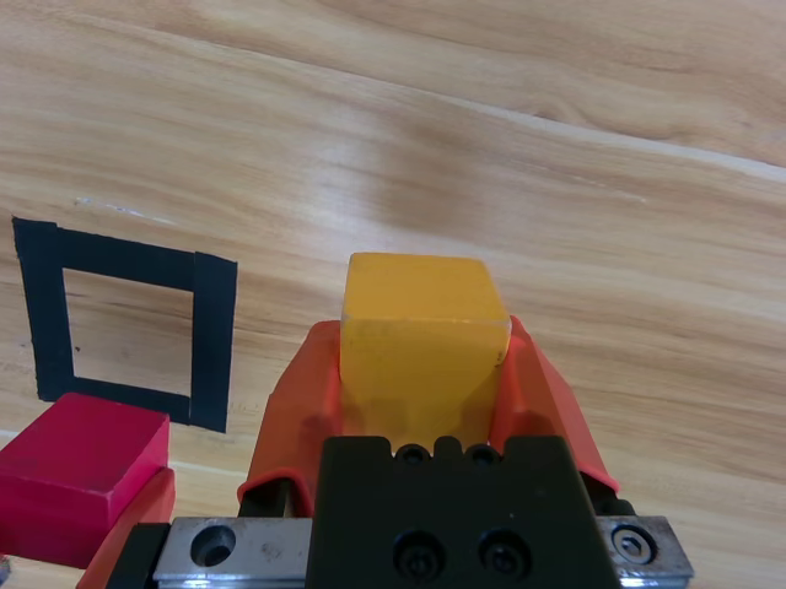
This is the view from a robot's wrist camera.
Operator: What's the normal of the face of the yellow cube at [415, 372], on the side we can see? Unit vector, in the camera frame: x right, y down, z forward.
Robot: [0.03, 0.43, -0.90]
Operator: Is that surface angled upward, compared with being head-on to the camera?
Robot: No.
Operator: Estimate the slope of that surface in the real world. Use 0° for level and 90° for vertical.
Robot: 4°.
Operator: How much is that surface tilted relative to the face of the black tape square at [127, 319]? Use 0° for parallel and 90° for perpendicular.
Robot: 4°.
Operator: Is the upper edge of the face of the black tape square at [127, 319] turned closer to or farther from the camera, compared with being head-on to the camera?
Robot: Closer to the camera.
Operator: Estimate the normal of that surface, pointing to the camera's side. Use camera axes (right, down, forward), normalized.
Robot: [-0.04, 0.41, -0.91]
